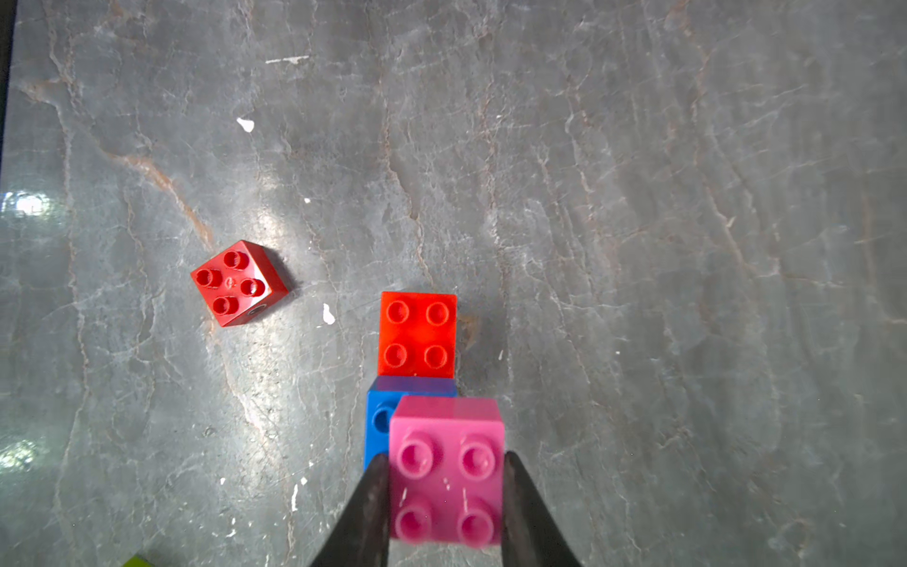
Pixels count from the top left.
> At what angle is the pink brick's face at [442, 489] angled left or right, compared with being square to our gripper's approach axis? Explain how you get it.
Normal (right, down, forward): [0.01, -0.11, -0.99]
Fingers: [-0.02, -0.45, 0.89]
Result: 1 deg left
